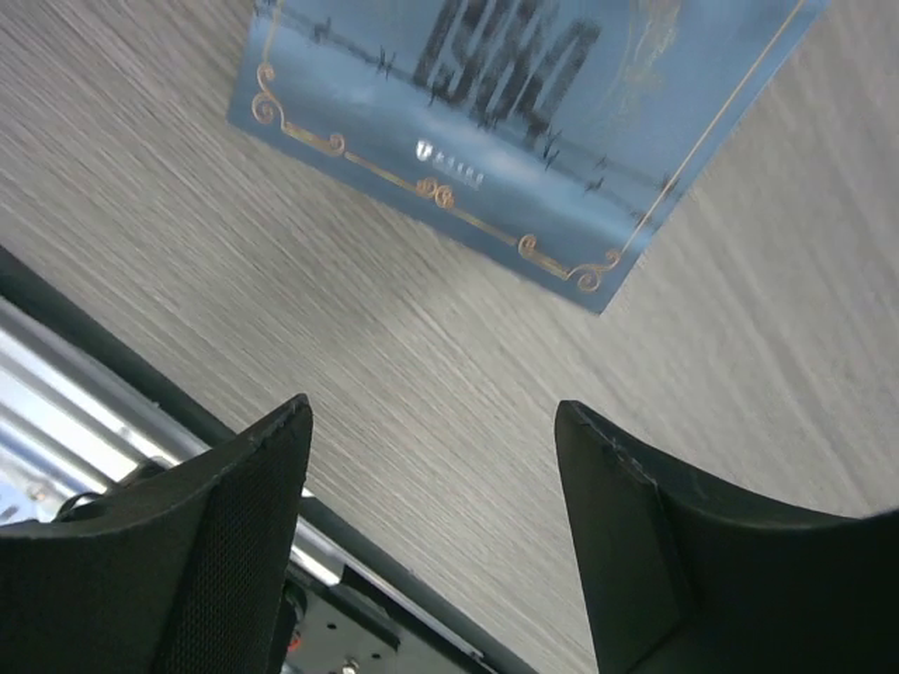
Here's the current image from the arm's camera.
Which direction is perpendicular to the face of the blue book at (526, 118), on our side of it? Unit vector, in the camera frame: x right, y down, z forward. [-0.08, 0.48, -0.88]
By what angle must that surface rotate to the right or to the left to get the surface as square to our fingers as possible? Turn it 6 degrees to the right
